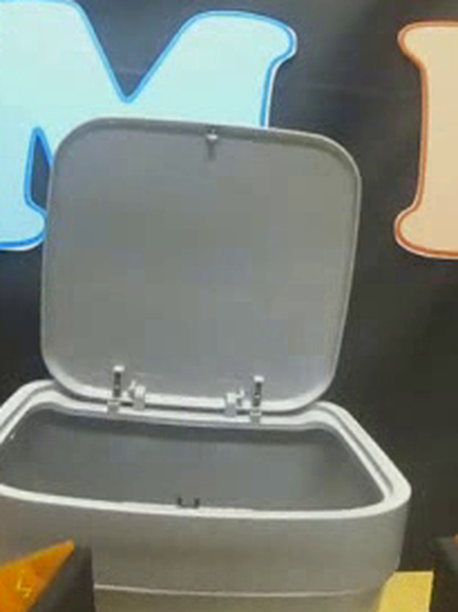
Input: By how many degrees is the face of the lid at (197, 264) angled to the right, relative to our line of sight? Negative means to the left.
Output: 6
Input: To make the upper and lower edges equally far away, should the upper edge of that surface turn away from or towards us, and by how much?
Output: turn it 12 degrees away from us
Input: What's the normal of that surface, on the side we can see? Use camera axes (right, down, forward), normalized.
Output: x=0.15, y=0.26, z=-0.95
